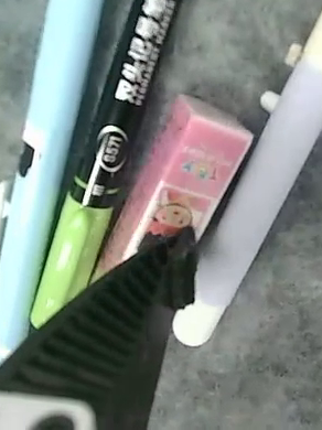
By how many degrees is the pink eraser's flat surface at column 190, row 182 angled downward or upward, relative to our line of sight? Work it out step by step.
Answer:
Normal (right, down, forward): [0.00, 0.47, -0.88]
Result: 24° down
